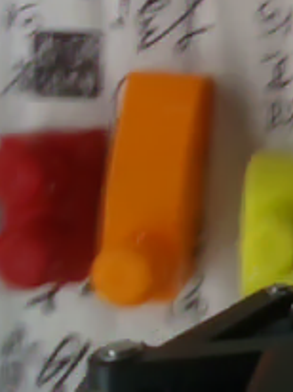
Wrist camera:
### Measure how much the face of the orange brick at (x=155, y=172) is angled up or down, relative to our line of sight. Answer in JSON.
{"direction": "up", "degrees": 6}

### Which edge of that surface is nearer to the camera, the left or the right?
the right edge

